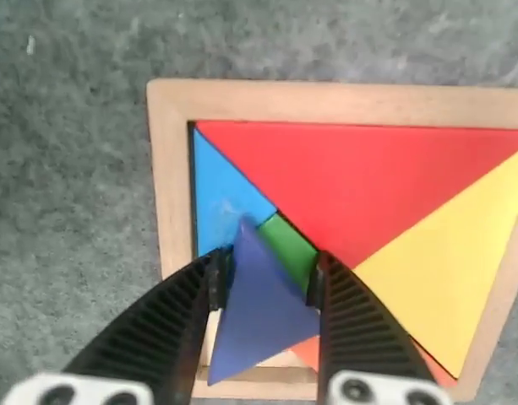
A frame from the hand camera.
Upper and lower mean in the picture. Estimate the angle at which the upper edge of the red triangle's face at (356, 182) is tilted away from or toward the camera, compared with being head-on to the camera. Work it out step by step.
Normal (right, down, forward): x=0.02, y=0.40, z=-0.92
Result: 21 degrees toward
